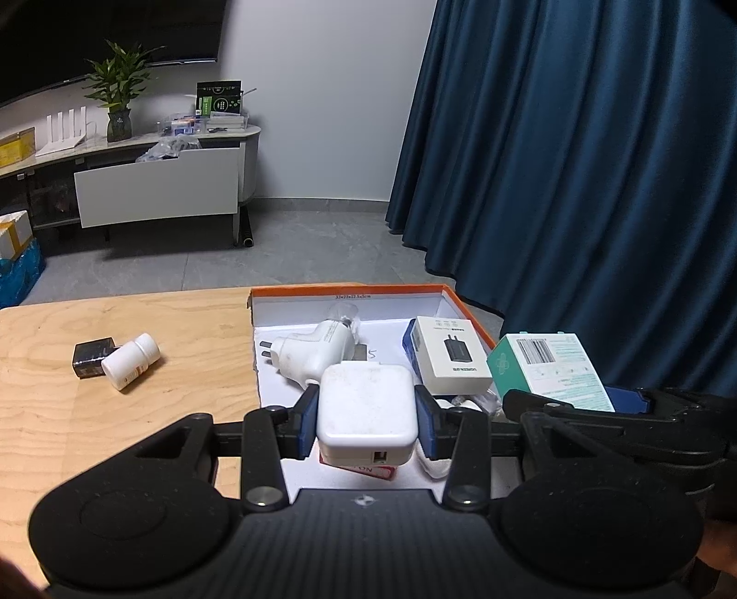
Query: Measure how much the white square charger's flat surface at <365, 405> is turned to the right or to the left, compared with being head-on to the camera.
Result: 0 degrees
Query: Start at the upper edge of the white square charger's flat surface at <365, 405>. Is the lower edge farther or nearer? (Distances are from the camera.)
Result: nearer
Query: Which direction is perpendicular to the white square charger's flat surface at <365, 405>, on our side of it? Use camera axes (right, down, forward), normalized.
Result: [0.01, -0.77, -0.64]
